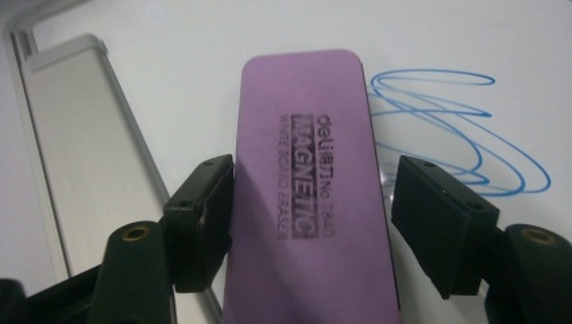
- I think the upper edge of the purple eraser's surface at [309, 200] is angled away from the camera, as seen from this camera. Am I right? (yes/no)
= yes
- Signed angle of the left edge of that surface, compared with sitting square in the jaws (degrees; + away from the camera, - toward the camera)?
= 6
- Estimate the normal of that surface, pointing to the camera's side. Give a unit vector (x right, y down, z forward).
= x=-0.10, y=-0.35, z=-0.93
